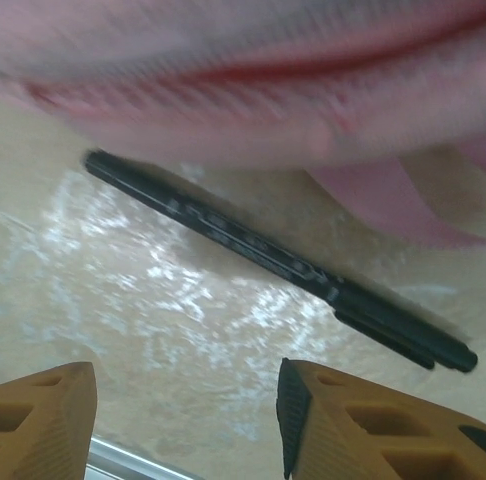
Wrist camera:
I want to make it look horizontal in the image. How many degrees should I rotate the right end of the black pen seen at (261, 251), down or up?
Turn it up by 29°
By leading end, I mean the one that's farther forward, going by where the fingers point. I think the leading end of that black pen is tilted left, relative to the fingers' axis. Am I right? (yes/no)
Yes
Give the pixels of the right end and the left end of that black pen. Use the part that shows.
(473, 370) and (86, 153)
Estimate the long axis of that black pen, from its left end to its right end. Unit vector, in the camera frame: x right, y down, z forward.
[0.87, 0.49, 0.05]
